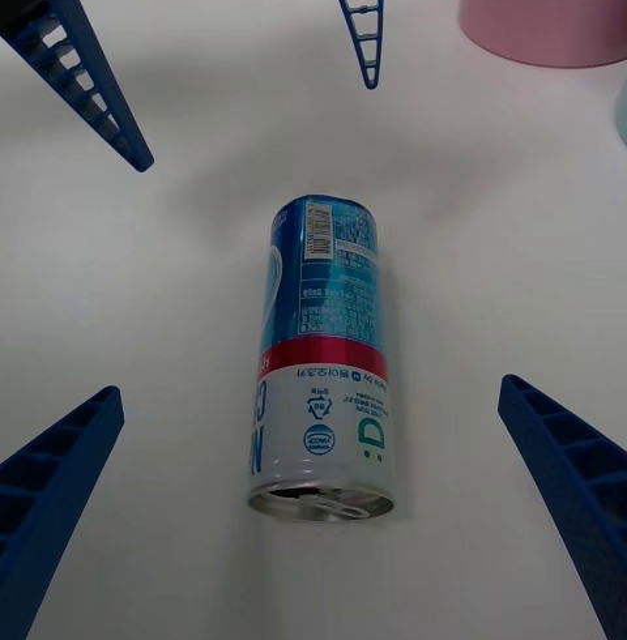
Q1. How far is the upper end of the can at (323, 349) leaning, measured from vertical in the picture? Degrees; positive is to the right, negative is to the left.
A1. 1

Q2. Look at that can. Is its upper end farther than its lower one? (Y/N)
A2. Y

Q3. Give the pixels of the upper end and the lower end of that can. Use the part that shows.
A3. (327, 195) and (319, 520)

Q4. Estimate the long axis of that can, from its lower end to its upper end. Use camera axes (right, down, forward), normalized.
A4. [0.03, -0.86, 0.51]

